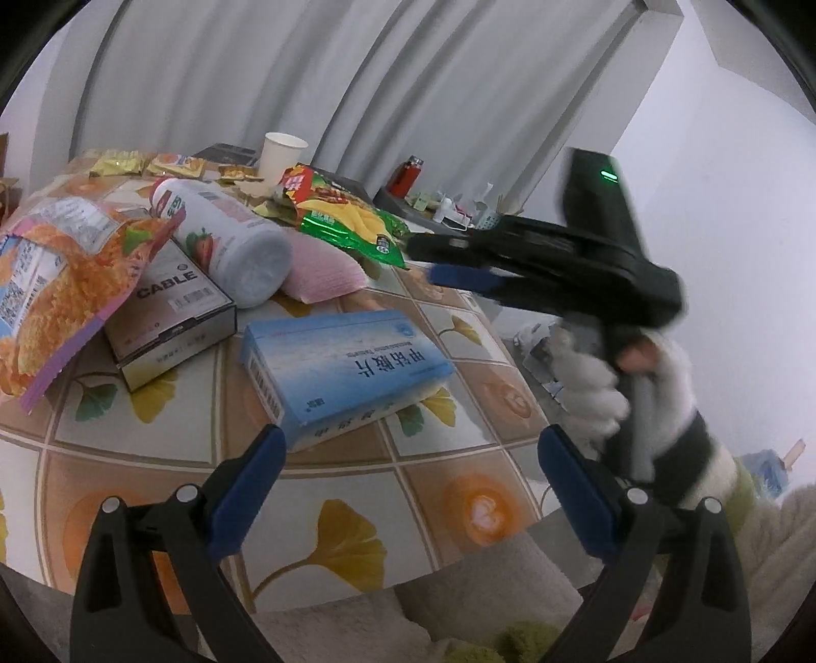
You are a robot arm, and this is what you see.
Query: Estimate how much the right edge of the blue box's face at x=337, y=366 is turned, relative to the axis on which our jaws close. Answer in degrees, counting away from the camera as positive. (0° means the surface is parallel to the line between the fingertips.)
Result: 27
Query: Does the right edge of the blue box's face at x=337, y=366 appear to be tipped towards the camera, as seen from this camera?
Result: no
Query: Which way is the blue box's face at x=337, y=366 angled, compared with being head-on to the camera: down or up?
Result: up
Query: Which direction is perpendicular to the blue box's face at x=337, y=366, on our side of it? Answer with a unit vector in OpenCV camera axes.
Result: [0.47, -0.71, -0.53]
